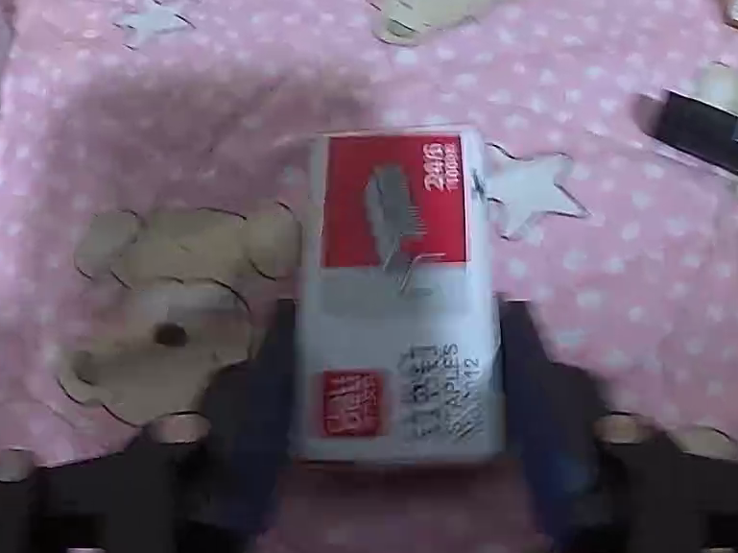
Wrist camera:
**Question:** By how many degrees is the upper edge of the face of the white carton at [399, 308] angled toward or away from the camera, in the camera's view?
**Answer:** Away by 15 degrees

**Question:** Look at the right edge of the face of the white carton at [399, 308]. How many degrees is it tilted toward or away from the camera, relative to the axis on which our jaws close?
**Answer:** Toward by 4 degrees

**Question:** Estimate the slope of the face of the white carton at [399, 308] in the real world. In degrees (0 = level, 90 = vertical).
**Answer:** 4 degrees

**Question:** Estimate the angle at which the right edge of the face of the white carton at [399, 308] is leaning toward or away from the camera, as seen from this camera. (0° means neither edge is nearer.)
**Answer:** Toward by 3 degrees

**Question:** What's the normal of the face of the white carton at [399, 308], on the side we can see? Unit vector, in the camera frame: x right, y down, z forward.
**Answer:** x=-0.10, y=-0.32, z=-0.94

